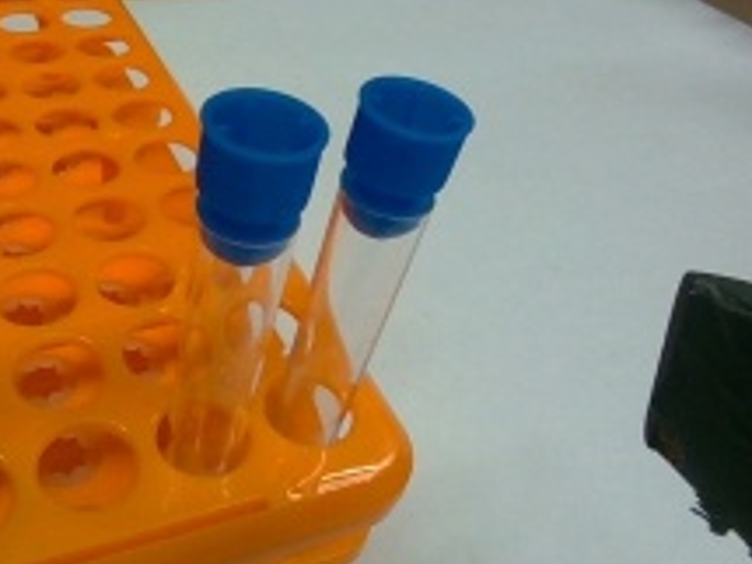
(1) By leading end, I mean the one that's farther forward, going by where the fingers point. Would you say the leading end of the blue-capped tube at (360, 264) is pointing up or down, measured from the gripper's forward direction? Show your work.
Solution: Ends: lower (297, 440); upper (424, 82)
Axis, upper to lower (right, down, forward): x=-0.26, y=0.70, z=0.67
Fingers: x=-0.21, y=-0.31, z=0.93
Result: down
